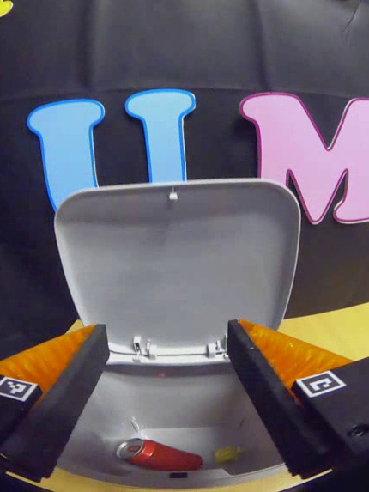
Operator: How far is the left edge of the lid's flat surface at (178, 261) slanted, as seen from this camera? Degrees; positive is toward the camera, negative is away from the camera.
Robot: 2
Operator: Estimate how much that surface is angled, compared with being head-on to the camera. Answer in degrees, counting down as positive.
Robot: 31
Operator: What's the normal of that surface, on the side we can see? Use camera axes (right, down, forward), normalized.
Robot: [0.06, 0.46, -0.89]
